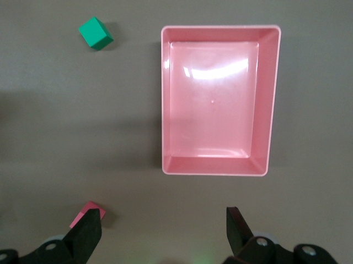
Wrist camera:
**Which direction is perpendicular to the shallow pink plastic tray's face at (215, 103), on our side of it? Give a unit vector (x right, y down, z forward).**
(-0.07, 0.22, -0.97)

